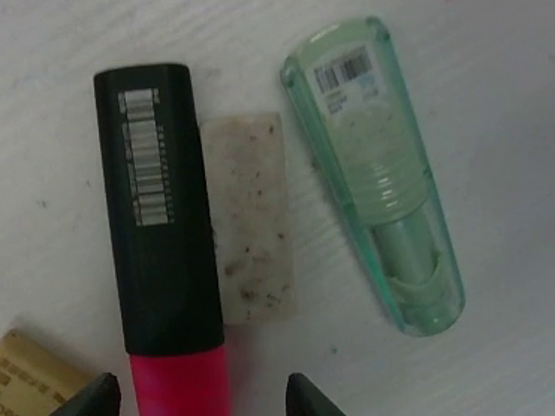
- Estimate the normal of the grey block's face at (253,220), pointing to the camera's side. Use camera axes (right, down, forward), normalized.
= [0.08, 0.11, -0.99]
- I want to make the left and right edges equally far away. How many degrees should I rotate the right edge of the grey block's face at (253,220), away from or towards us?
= turn it 2 degrees towards us
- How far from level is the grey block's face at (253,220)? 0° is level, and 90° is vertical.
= 1 degree
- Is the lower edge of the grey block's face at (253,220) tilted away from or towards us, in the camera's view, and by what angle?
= 8 degrees away
